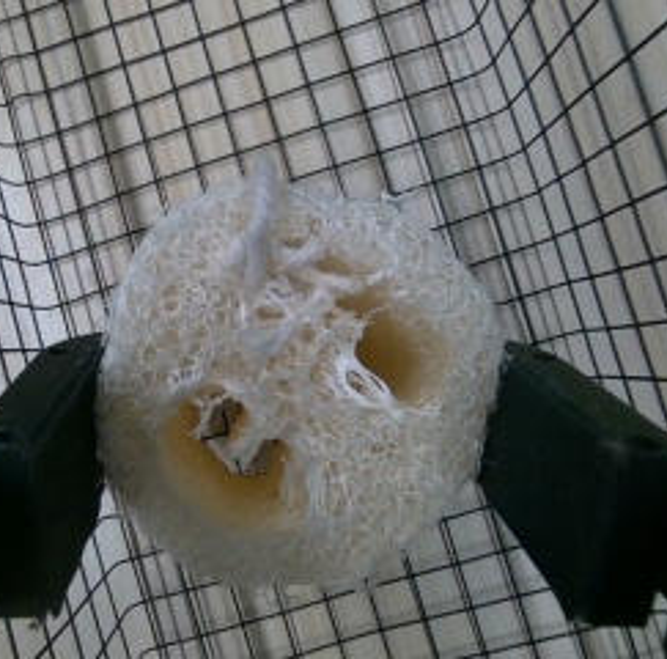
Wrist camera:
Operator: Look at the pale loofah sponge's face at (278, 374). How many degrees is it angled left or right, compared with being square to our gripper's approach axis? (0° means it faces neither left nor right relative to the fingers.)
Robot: 0°
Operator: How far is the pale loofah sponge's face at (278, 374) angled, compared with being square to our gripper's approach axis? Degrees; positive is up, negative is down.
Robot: 9
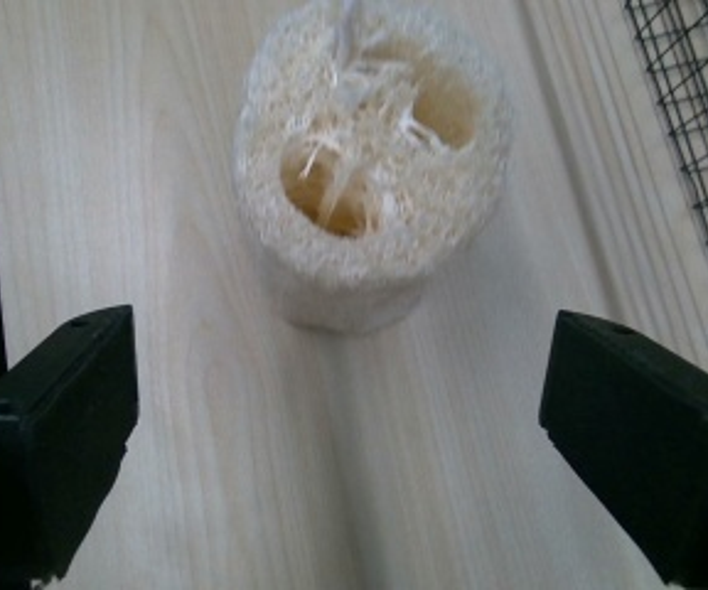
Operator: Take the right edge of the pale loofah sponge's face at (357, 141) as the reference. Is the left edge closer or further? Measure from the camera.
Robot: closer
